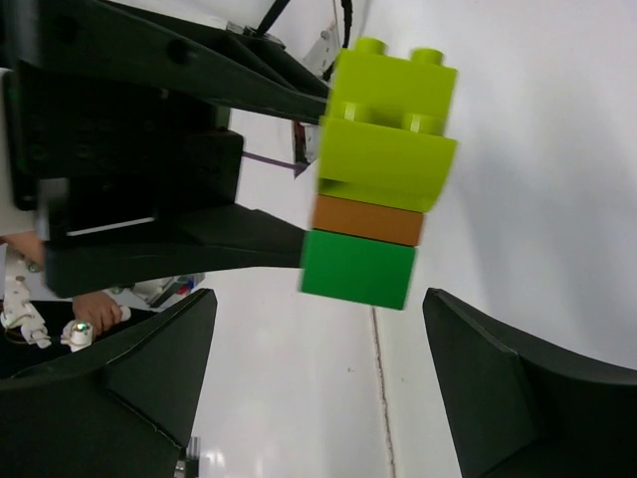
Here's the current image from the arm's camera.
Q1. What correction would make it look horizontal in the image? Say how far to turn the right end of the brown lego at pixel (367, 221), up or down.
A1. Turn it up by 10 deg

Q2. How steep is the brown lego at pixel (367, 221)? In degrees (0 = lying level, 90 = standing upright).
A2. 56 deg

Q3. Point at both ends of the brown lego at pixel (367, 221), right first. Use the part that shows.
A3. (421, 231) and (313, 212)

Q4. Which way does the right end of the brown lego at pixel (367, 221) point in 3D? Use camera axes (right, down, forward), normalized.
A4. x=0.98, y=0.17, z=0.00

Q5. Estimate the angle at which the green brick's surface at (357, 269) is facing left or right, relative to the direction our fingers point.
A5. Left by 3 deg

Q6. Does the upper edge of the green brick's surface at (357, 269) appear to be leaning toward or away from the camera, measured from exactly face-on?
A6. Toward the camera

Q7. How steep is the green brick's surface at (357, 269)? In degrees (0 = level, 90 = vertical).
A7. 58 deg

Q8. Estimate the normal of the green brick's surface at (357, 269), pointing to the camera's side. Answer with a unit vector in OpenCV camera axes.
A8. x=-0.04, y=0.22, z=-0.97

